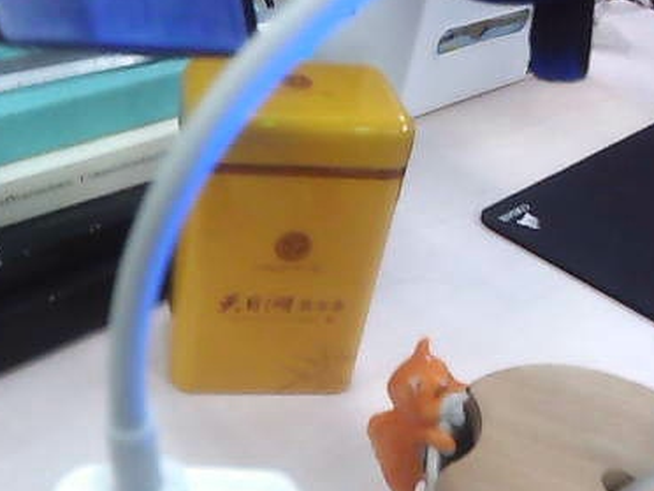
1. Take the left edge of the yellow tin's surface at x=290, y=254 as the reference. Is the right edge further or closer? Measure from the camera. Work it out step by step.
Normal (right, down, forward): [0.18, 0.58, -0.79]
Result: Further.
